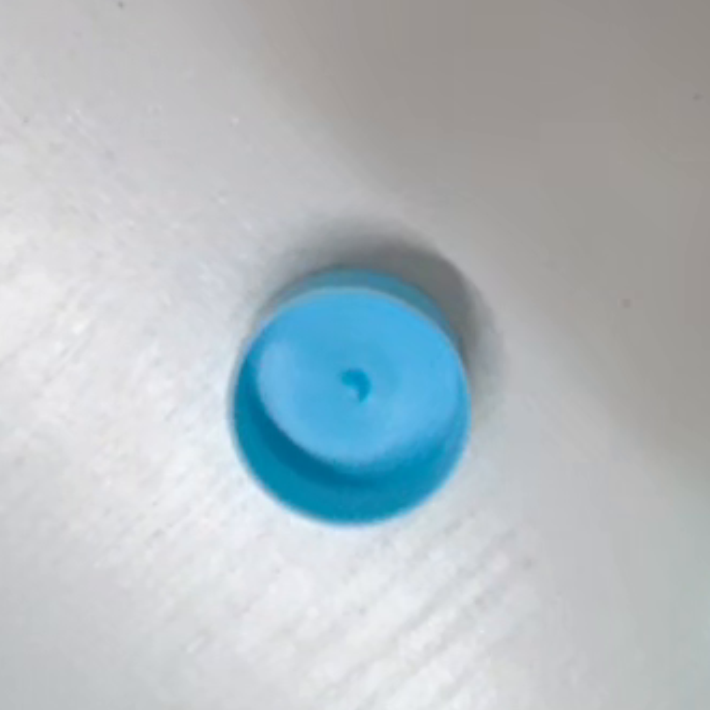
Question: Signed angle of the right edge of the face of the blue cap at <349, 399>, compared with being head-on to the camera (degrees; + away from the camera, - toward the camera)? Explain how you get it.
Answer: Normal (right, down, forward): x=-0.03, y=0.36, z=-0.93
Result: -2

